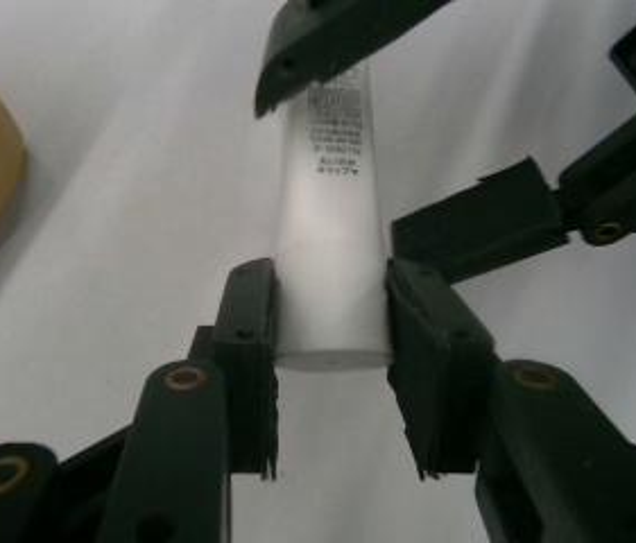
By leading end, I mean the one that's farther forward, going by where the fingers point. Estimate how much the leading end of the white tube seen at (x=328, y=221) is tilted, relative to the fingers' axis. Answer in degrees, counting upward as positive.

56

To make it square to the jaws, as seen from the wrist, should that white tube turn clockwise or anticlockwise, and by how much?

Turn it 1° anticlockwise.

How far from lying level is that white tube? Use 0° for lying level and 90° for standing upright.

4°.

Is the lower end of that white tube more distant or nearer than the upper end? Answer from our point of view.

Nearer.

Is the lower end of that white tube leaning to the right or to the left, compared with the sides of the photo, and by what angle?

0°.

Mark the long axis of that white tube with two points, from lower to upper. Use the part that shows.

(x=328, y=370) and (x=327, y=63)

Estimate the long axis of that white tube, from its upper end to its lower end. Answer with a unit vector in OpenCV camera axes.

x=0.00, y=0.97, z=-0.26

